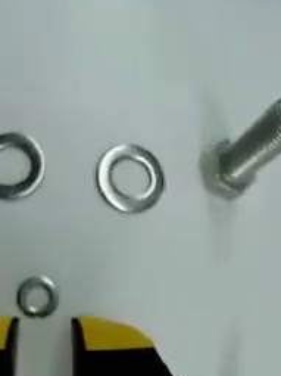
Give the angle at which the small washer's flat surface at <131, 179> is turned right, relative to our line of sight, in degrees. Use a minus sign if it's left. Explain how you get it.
Normal (right, down, forward): (0.29, -0.32, -0.90)
Result: 16
